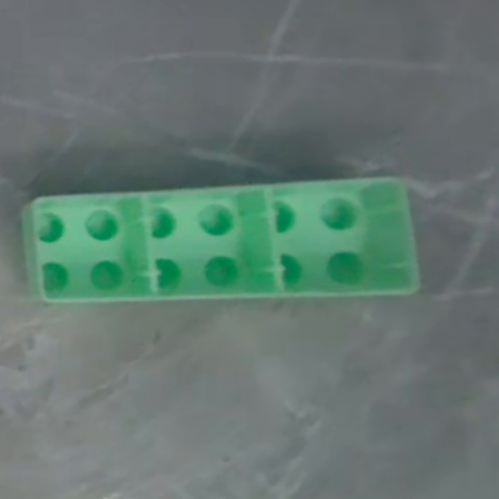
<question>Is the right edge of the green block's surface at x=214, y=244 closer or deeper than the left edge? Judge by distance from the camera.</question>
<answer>Deeper.</answer>
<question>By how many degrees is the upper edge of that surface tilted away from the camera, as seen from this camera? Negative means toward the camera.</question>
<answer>2</answer>
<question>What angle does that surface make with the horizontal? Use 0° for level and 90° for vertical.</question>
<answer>3 degrees.</answer>
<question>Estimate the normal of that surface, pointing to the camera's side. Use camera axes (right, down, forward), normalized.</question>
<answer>x=0.36, y=-0.03, z=-0.93</answer>
